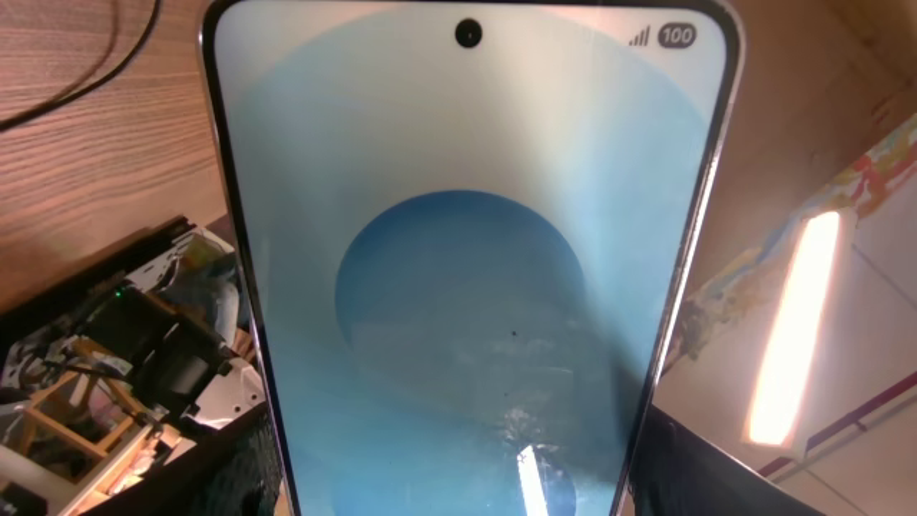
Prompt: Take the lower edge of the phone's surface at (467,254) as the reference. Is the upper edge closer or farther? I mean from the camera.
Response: Closer

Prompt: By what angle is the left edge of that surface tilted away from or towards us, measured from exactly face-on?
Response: Towards us by 1°

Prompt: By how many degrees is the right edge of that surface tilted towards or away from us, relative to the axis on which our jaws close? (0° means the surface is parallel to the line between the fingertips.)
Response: 0°

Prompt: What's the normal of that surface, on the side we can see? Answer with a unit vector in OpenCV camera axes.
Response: (-0.01, 0.39, -0.92)

